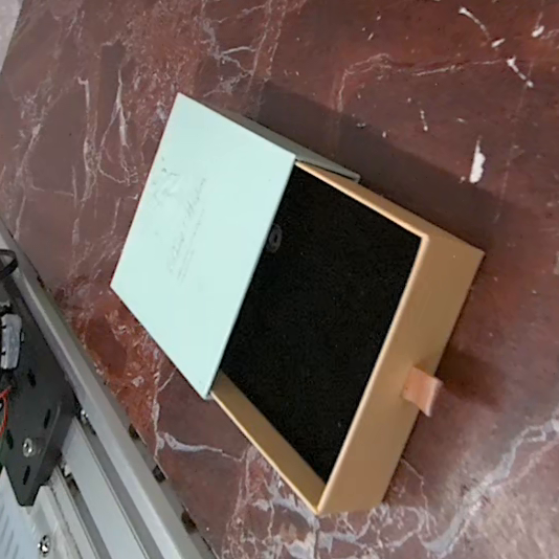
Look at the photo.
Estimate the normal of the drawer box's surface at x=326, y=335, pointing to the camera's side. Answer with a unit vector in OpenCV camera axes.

x=-0.75, y=-0.12, z=-0.65

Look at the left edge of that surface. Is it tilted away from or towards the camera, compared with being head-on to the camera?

Away.

